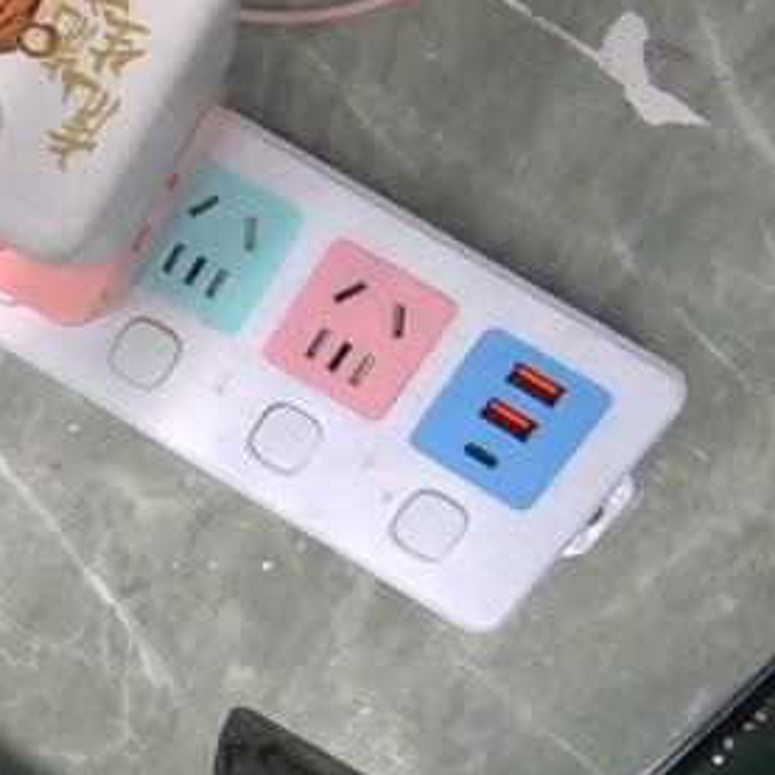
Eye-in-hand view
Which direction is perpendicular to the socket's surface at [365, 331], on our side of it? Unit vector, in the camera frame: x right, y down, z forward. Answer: x=0.09, y=0.12, z=-0.99
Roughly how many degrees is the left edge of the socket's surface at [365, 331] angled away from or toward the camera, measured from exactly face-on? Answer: toward by 4°
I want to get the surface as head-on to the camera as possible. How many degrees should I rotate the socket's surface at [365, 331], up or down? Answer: turn it up by 4°
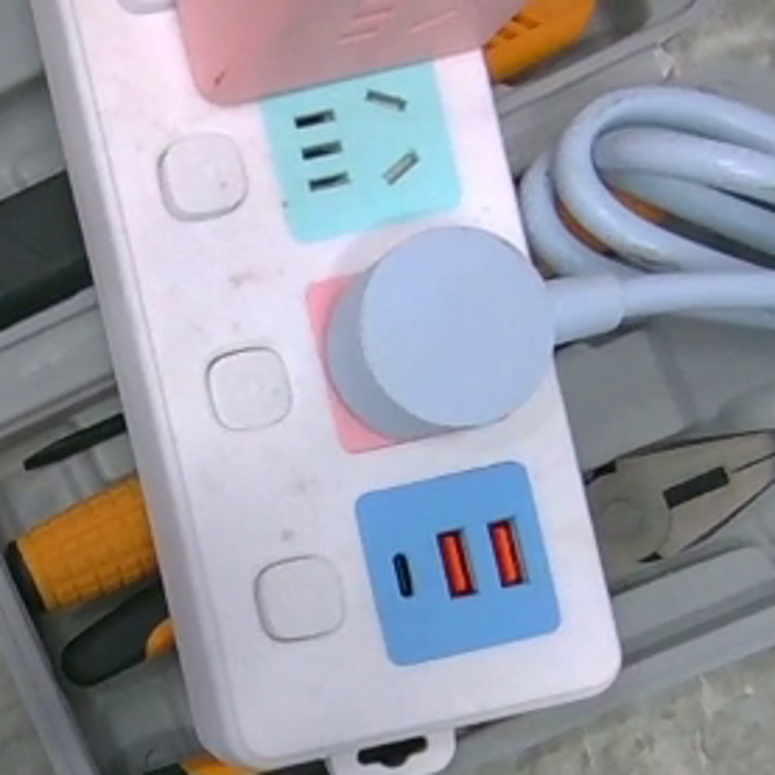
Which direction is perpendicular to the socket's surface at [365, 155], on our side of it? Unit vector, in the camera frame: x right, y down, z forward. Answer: x=0.37, y=-0.23, z=-0.90
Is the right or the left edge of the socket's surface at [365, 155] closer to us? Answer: left
